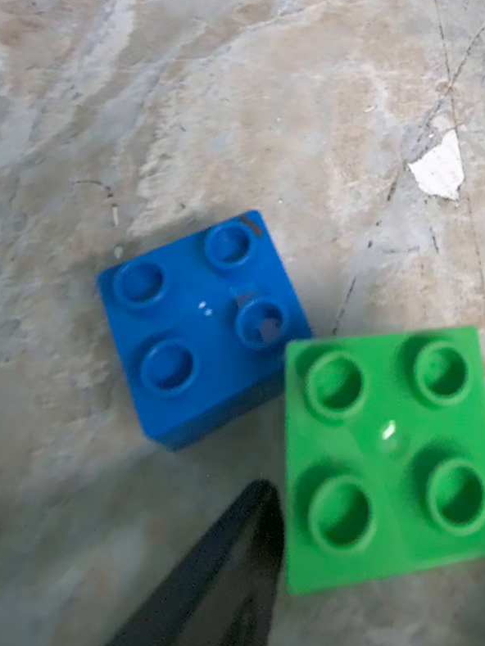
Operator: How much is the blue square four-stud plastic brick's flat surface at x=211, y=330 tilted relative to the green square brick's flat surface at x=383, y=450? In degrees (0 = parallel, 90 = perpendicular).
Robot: 3°
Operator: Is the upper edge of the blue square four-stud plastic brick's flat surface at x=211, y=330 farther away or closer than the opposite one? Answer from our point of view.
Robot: farther away
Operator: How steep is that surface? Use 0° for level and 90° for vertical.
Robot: 3°
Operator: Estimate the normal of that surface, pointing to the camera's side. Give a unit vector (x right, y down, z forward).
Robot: (-0.11, -0.24, -0.97)
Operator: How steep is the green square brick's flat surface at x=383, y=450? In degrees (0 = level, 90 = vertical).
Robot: 3°
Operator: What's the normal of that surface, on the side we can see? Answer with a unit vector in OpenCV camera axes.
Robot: (-0.15, -0.22, -0.96)
